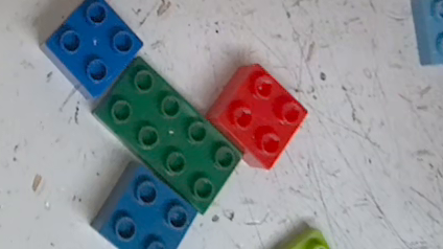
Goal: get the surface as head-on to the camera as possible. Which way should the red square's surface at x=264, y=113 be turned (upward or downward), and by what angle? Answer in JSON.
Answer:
{"turn": "down", "degrees": 1}
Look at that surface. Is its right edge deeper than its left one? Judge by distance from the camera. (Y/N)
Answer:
Y
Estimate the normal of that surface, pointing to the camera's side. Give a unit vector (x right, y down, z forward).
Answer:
[0.24, 0.00, -0.97]
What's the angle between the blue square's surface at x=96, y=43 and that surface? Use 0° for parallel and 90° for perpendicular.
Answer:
2 deg
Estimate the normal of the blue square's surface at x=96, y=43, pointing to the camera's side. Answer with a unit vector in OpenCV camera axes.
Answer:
[0.27, 0.01, -0.96]
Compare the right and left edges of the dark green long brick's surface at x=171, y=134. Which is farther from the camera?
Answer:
right
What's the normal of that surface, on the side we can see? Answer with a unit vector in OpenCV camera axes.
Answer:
[0.30, 0.02, -0.95]
